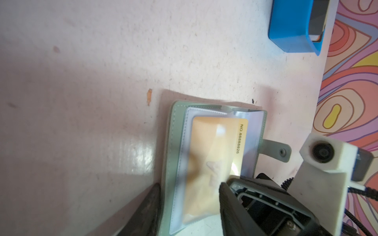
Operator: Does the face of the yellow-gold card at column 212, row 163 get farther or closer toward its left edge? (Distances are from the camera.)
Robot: closer
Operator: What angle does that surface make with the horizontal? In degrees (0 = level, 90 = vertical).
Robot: 12 degrees
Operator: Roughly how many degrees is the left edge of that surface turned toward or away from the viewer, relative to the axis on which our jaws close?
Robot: 26 degrees toward
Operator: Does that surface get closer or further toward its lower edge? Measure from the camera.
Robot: further
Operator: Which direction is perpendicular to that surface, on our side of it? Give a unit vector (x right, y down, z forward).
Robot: (0.44, 0.21, -0.87)
